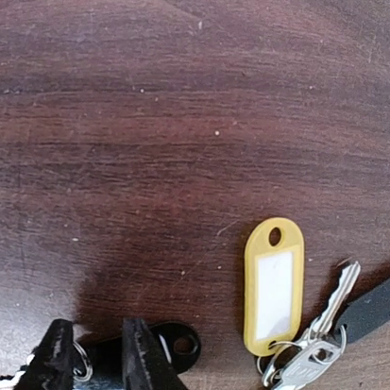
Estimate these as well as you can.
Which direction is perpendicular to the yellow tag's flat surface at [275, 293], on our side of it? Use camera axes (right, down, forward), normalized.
x=0.25, y=0.06, z=-0.97
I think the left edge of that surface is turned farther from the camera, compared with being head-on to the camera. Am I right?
Nope
